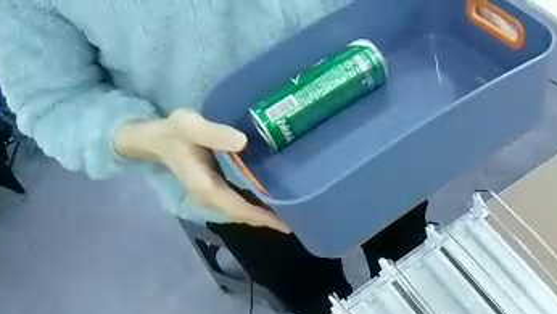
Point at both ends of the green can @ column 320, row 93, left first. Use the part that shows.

column 260, row 133 and column 382, row 56

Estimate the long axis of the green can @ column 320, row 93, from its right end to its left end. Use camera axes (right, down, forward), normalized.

(-0.81, 0.57, -0.12)

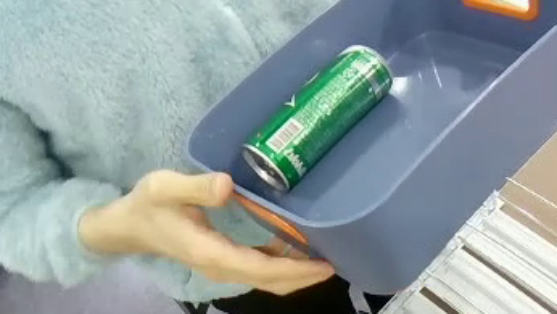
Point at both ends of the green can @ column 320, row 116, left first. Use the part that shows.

column 260, row 177 and column 382, row 57

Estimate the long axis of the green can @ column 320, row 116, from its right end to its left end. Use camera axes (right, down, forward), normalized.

(-0.66, 0.70, -0.29)

